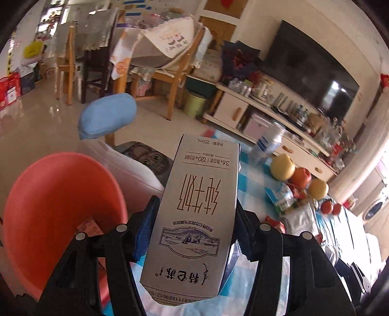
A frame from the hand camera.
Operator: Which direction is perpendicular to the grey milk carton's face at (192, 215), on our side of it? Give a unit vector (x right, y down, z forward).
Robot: (-0.02, -0.58, -0.82)
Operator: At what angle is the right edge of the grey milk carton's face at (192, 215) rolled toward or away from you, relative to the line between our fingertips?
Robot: Toward me by 2 deg
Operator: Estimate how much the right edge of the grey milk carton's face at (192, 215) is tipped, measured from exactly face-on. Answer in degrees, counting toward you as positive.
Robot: 2
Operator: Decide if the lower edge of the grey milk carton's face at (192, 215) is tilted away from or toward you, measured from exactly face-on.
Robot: Toward me
